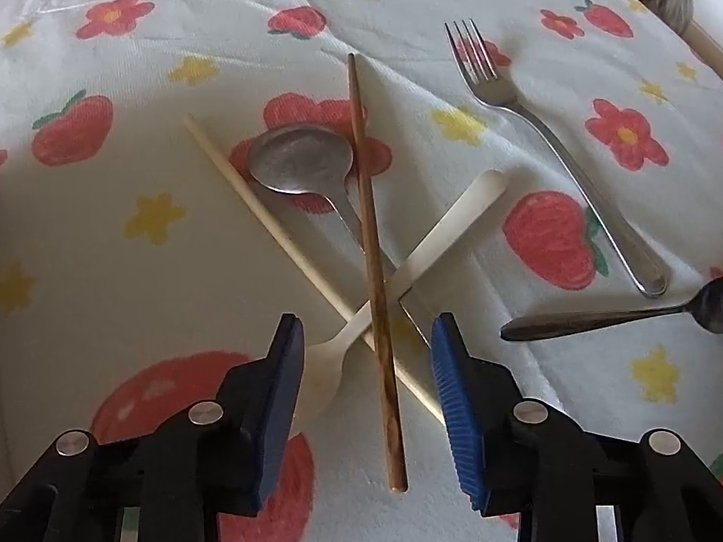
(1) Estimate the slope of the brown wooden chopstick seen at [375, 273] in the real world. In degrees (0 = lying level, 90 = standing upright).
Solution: 1°
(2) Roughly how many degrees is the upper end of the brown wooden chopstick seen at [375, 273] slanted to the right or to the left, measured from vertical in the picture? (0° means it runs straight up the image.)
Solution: to the left by 6°
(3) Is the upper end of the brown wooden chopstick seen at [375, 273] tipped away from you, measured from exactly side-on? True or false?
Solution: true
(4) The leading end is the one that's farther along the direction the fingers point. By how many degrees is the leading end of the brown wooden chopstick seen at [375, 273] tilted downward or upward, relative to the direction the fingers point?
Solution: upward by 41°
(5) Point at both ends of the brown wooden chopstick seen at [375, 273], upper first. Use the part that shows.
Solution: [350, 53] and [399, 492]
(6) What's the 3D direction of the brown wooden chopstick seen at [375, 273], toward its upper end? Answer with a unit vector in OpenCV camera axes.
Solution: x=-0.09, y=-0.89, z=0.45
